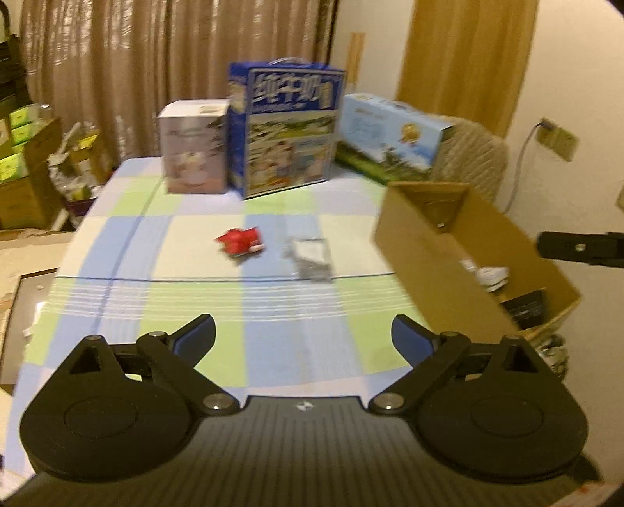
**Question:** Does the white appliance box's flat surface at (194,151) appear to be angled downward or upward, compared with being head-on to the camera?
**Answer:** down

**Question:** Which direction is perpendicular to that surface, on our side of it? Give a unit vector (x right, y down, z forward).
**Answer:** (0.14, 0.68, -0.72)

